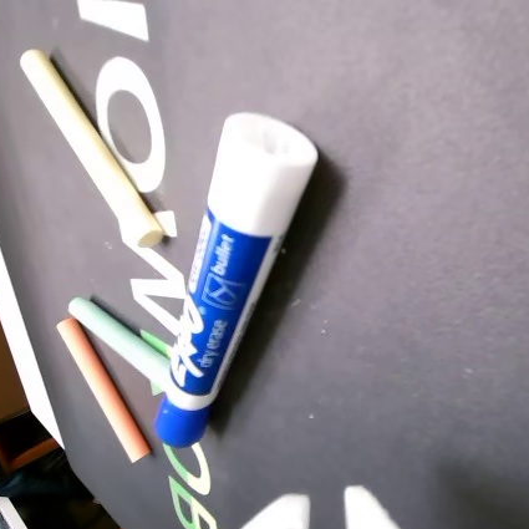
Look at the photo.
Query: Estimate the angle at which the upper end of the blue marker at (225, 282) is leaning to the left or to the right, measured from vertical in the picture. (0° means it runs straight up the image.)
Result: 17° to the right
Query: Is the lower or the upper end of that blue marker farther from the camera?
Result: the lower end
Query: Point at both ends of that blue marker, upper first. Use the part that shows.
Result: (275, 119) and (175, 446)
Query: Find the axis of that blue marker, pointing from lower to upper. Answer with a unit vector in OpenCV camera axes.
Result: [0.28, -0.73, -0.62]
